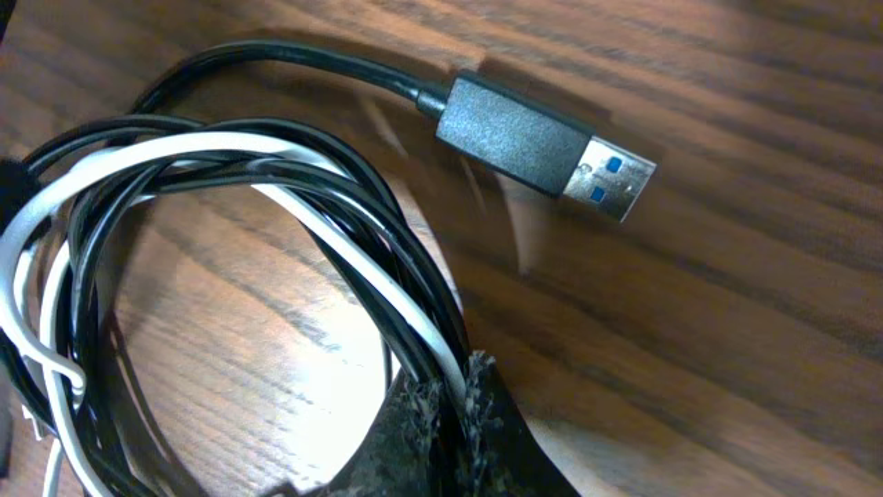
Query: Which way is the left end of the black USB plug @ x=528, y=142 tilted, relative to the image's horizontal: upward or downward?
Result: upward
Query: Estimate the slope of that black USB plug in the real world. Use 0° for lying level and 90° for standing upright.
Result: 4 degrees
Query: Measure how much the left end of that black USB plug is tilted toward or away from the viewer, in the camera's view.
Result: 4 degrees away from the viewer
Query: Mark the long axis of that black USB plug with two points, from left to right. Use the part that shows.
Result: x=423, y=89 and x=637, y=197
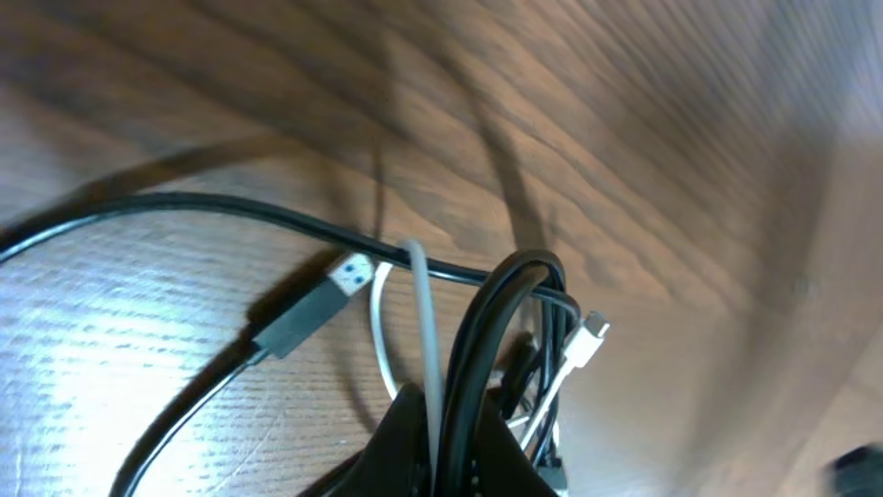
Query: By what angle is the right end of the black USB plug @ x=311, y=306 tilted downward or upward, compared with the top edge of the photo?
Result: 39 degrees upward
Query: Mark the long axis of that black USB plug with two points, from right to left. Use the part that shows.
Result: x=369, y=259 and x=247, y=358
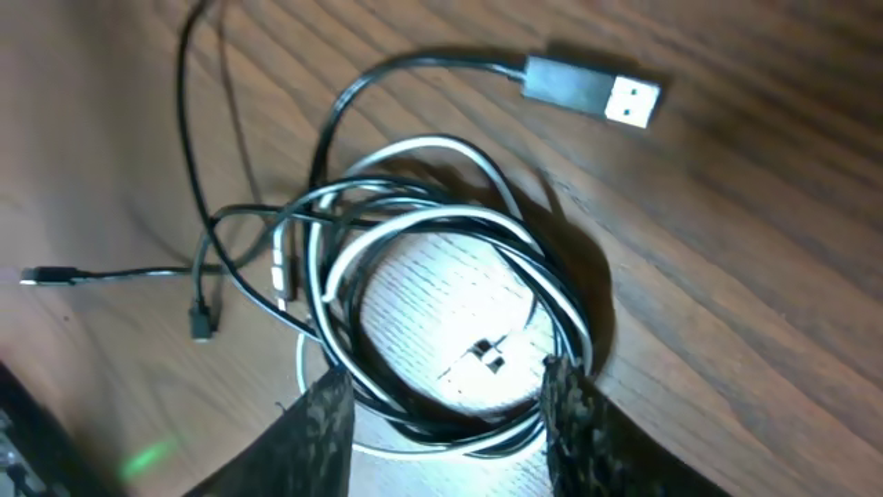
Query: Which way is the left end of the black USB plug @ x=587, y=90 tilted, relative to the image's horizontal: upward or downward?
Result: upward
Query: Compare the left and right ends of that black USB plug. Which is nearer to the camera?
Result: the right end
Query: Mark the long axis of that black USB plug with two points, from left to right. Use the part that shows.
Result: x=523, y=74 and x=654, y=108
